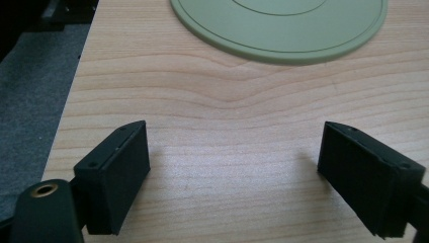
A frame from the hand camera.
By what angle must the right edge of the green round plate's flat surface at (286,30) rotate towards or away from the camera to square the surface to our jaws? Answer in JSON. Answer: {"turn": "none", "degrees": 0}
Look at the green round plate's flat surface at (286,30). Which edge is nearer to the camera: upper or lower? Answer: lower
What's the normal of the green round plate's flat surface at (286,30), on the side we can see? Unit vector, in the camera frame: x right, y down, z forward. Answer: (0.00, -0.47, -0.88)
